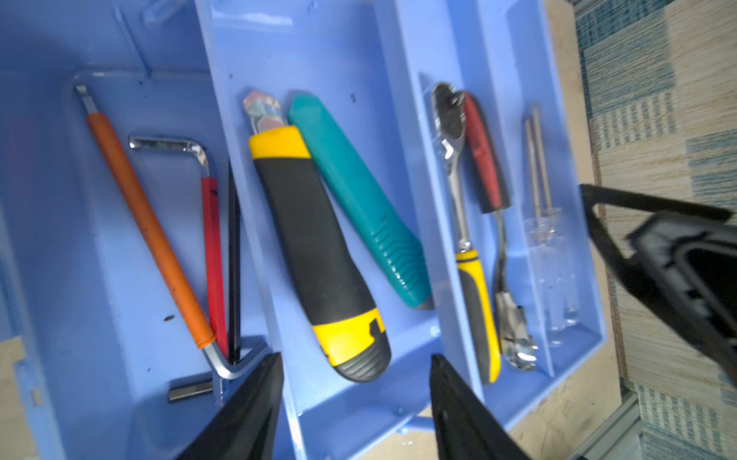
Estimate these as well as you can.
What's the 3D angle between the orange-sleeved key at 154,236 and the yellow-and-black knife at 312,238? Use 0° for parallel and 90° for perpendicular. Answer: 4°
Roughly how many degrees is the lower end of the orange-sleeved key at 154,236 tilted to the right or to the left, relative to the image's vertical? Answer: To the right by 26°
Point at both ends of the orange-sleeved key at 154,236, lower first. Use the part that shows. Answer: 208,345 and 90,104
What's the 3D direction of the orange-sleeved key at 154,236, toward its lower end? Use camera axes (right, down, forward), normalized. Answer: x=0.38, y=0.91, z=0.16
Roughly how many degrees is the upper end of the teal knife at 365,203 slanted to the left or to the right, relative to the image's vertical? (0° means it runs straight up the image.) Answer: To the left by 32°
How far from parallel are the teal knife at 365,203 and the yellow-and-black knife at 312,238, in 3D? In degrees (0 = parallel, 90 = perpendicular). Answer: 14°
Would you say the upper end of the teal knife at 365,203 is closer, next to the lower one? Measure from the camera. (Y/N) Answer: Y
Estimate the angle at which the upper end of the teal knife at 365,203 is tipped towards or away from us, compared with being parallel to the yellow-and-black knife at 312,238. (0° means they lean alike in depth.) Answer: Towards us by 7°
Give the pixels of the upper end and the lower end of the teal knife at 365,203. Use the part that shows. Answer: 297,95 and 430,306
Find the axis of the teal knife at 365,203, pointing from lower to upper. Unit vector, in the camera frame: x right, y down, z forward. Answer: x=-0.55, y=-0.81, z=-0.20
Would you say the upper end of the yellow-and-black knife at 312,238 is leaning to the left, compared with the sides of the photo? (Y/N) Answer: Y
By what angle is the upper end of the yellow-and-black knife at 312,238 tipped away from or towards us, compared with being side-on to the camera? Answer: Towards us by 2°
